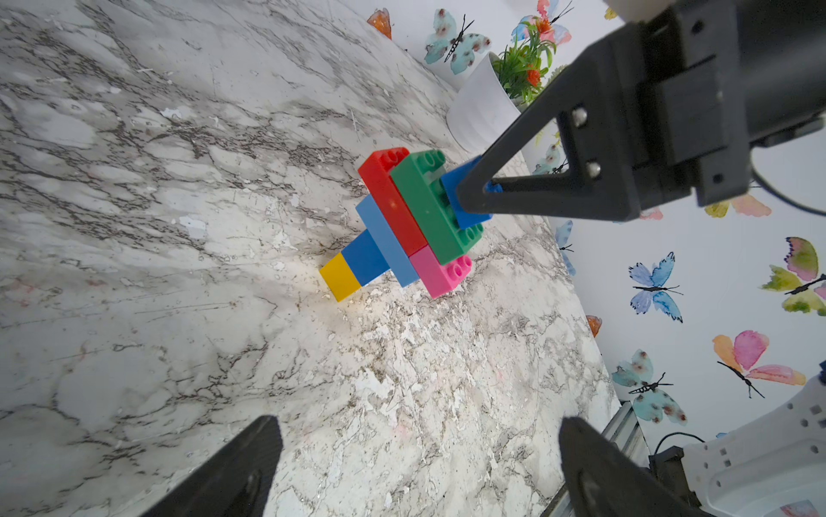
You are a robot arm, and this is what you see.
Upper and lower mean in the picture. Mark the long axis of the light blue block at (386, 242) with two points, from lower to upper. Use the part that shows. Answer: (410, 284) and (362, 199)
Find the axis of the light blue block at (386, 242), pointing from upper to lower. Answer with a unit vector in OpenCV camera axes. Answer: [0.51, 0.85, 0.11]
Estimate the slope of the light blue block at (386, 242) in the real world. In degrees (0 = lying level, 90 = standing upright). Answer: 4 degrees
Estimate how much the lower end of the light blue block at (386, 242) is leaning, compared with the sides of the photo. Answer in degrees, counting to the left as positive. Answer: -30
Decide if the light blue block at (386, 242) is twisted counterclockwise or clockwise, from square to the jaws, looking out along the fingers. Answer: CCW
